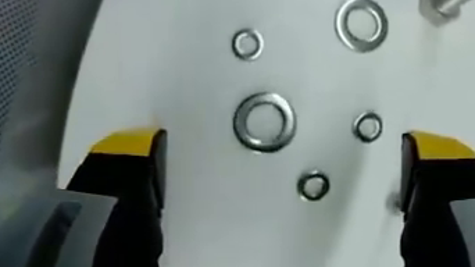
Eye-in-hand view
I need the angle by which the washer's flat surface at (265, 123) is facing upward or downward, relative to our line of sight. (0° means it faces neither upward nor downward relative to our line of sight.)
Down by 2 deg.
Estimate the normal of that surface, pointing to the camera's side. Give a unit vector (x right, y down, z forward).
(-0.06, 0.07, -1.00)
